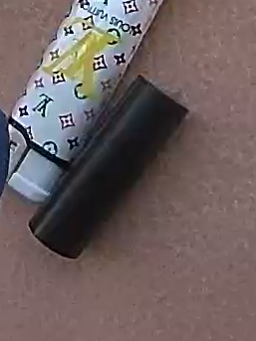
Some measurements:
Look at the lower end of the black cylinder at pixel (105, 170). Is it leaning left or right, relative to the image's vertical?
left
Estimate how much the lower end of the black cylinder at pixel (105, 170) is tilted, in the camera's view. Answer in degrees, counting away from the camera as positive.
13
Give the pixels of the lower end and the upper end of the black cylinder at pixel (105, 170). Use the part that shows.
(50, 248) and (160, 89)
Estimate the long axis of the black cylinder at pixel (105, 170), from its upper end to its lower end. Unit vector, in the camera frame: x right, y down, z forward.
(-0.55, 0.81, 0.20)
